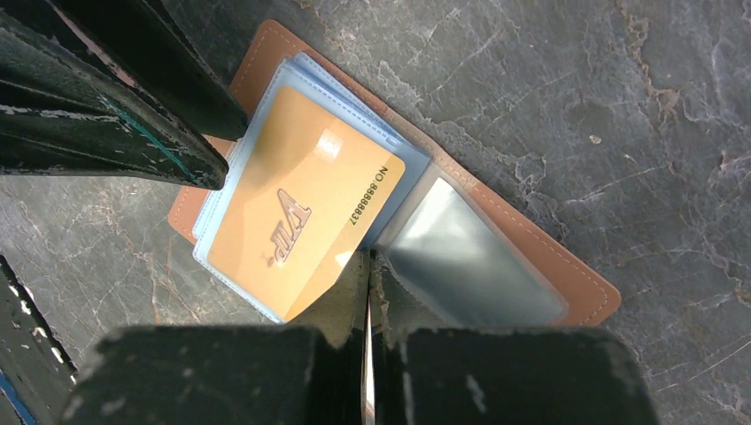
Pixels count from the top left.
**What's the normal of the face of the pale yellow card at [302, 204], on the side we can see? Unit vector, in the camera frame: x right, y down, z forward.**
x=-0.27, y=0.24, z=-0.93

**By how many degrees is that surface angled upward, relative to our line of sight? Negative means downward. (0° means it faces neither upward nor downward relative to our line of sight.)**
-14

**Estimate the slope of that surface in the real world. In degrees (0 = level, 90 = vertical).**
1°.

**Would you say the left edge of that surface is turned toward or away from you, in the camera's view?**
Away.

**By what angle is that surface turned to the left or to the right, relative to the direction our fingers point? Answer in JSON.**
{"direction": "left", "degrees": 20}

